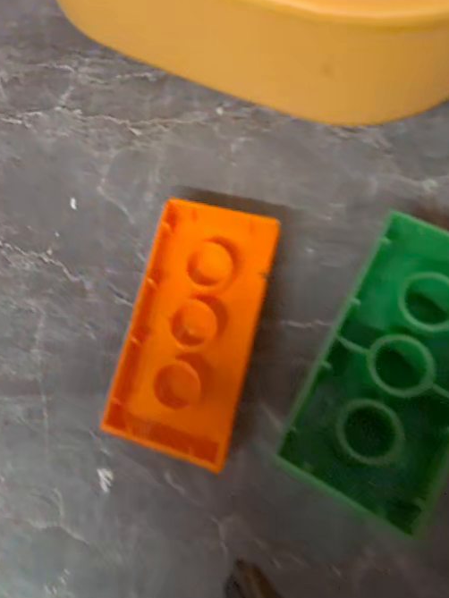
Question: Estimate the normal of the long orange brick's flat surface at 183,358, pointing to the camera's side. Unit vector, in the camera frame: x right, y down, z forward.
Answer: x=-0.06, y=-0.31, z=-0.95

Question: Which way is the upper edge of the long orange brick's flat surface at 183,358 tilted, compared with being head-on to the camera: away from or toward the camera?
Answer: away from the camera

